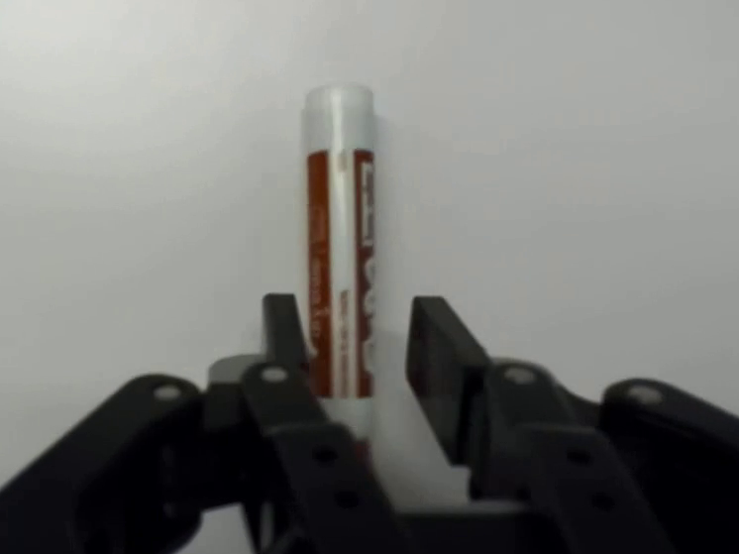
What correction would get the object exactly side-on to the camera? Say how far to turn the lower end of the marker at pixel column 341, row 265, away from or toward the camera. turn it away from the camera by 2 degrees
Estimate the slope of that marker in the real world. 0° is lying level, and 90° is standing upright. 5 degrees
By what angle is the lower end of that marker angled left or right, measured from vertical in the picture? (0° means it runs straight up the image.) right by 1 degree
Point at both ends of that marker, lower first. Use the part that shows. column 345, row 446 and column 337, row 84
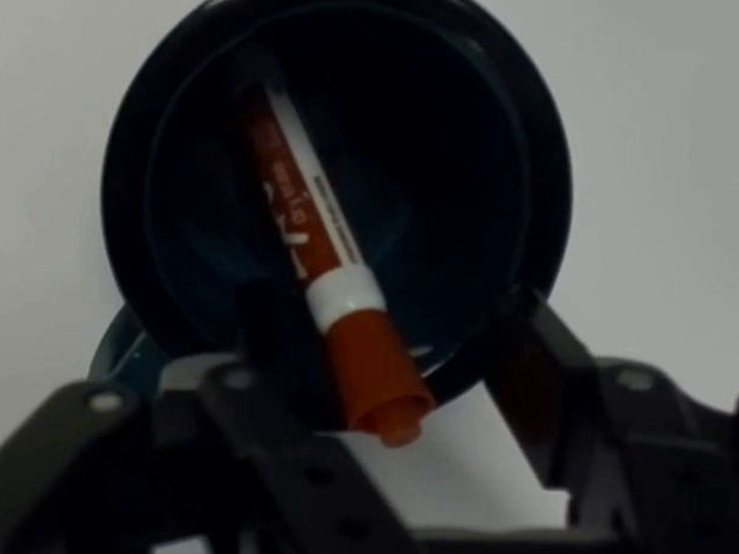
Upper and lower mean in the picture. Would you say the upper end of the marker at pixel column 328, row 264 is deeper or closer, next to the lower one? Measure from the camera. deeper
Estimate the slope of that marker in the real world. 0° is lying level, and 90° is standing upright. 47 degrees
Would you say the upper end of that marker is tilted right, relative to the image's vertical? no
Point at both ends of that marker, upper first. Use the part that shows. column 253, row 91 and column 406, row 443
